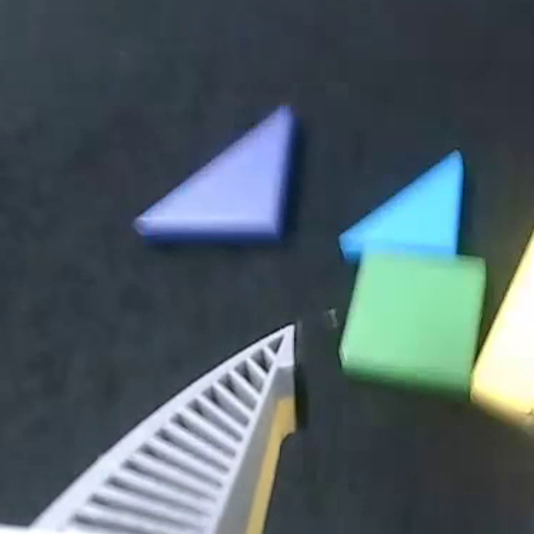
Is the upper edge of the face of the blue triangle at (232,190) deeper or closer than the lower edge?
deeper
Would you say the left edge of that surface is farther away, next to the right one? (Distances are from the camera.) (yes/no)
yes
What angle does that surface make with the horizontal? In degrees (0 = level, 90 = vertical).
2°
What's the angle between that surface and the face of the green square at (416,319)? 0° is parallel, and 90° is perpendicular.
2°
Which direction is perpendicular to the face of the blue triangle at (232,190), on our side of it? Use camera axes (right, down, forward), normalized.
[-0.25, -0.44, -0.86]
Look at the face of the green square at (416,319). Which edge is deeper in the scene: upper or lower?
the upper edge
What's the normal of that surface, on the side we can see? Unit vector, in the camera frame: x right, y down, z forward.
[-0.25, -0.41, -0.88]
